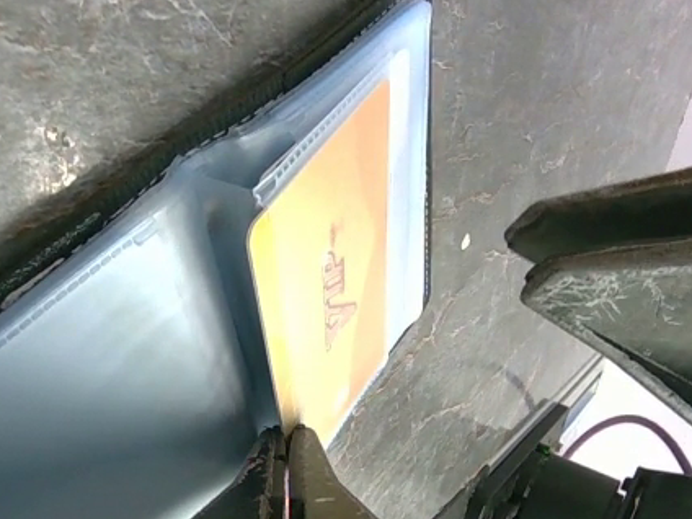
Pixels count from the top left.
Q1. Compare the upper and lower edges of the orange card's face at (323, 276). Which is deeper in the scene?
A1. Lower.

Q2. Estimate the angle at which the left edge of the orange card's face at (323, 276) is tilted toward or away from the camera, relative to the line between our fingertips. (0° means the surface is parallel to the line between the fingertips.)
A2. Toward by 57 degrees.

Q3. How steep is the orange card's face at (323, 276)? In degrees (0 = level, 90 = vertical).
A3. 5 degrees.

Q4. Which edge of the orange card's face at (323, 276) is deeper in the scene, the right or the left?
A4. Right.

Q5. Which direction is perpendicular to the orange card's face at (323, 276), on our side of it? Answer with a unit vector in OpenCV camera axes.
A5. x=0.87, y=0.25, z=-0.42

